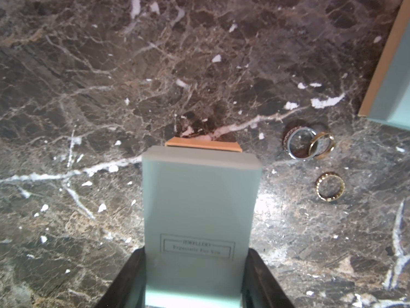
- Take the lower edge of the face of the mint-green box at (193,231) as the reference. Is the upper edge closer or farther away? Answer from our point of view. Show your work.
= Normal (right, down, forward): [0.00, 0.27, -0.96]
Result: Closer.
